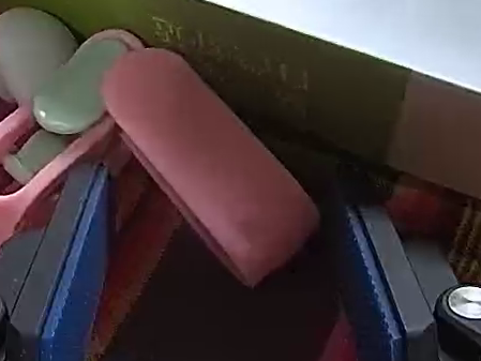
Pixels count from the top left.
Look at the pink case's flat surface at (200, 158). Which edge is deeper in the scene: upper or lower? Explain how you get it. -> Normal (right, down, forward): [0.03, -0.28, -0.96]
Result: upper
